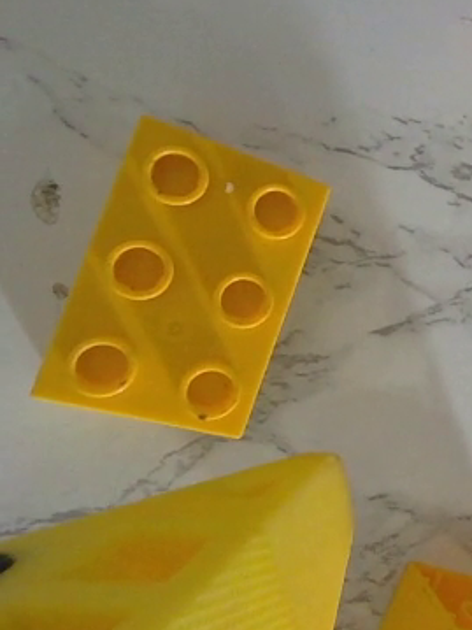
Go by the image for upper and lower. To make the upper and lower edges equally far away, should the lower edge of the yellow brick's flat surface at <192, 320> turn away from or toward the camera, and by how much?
Turn it 8 deg toward the camera.

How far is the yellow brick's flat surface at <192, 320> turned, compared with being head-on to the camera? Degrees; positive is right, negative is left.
2

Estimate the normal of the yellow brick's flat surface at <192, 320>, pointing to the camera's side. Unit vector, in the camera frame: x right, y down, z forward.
(0.08, 0.12, -0.99)

